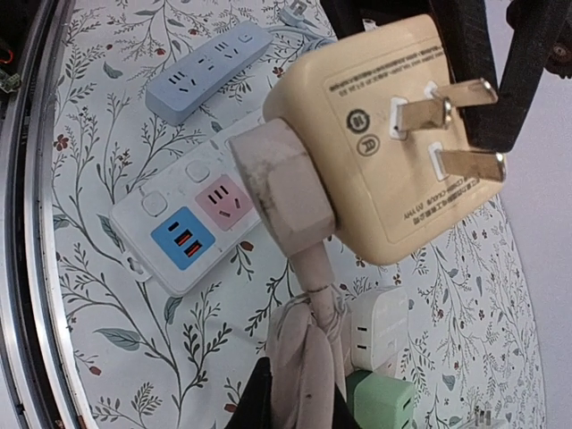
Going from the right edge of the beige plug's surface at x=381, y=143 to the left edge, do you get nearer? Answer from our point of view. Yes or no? yes
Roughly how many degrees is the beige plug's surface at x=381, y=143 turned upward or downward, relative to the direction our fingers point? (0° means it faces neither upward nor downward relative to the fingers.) up by 11 deg
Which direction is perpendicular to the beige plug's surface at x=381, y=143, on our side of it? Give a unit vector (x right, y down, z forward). x=0.15, y=0.24, z=-0.96
